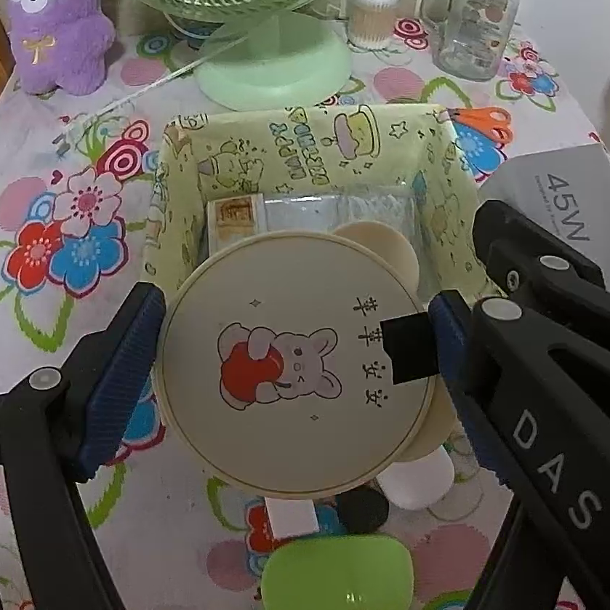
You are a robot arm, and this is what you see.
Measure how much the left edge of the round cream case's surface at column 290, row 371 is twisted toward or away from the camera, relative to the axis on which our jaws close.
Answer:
1 degree away from the camera.
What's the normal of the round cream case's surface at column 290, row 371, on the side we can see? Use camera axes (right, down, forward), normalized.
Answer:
(0.02, -0.10, -0.99)
